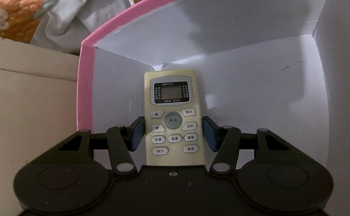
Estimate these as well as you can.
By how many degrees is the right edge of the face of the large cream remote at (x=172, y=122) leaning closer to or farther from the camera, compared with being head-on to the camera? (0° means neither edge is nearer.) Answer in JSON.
{"direction": "closer", "degrees": 4}
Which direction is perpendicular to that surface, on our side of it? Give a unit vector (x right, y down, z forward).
[-0.05, -0.10, -0.99]
